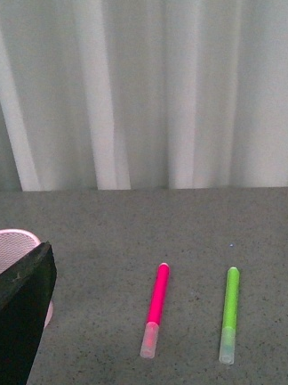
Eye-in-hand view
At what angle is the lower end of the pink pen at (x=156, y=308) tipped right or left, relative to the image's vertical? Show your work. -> Ends: lower (x=146, y=358); upper (x=165, y=263)
Result: Left by 12 degrees
